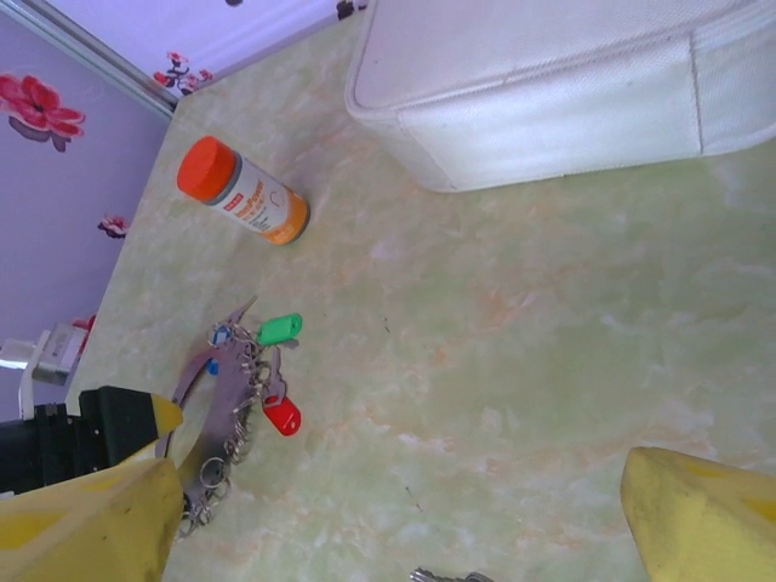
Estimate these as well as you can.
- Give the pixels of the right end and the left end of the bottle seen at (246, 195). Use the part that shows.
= (303, 229) and (184, 158)
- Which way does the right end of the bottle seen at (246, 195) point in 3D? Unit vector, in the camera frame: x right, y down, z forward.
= x=0.60, y=0.34, z=0.73
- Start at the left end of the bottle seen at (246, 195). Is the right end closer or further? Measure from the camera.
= Further
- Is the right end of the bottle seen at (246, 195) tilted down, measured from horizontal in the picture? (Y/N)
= Y
